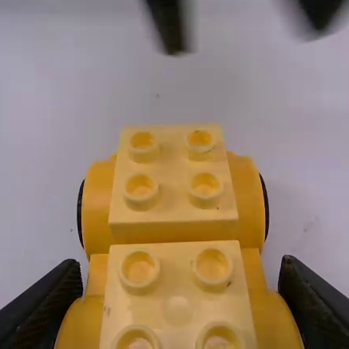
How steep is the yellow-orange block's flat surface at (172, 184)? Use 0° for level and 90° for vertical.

4°

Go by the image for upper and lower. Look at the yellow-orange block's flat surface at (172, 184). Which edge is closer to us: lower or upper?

the lower edge

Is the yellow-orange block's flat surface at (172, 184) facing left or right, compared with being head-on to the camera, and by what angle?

2° right

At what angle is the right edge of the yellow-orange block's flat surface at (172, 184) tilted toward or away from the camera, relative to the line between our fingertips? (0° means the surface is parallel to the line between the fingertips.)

3° away from the camera

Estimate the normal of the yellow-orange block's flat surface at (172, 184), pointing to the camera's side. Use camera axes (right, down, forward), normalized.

(0.03, -0.58, -0.81)

